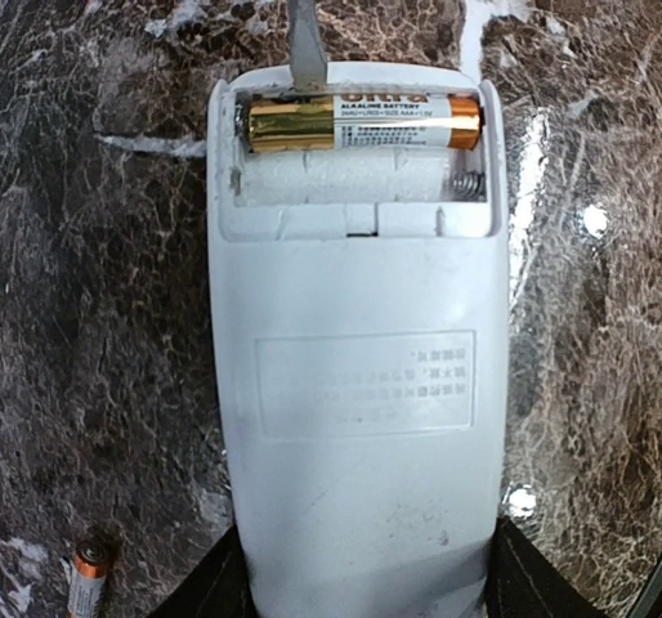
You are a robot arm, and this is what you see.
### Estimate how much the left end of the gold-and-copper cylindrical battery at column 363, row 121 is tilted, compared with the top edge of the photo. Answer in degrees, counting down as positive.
1

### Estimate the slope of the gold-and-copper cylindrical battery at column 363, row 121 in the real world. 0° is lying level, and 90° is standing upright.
2°.

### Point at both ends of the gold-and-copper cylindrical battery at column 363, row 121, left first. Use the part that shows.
column 246, row 128 and column 481, row 123

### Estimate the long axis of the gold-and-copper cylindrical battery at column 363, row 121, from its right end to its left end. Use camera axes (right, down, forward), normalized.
(-1.00, 0.05, 0.02)

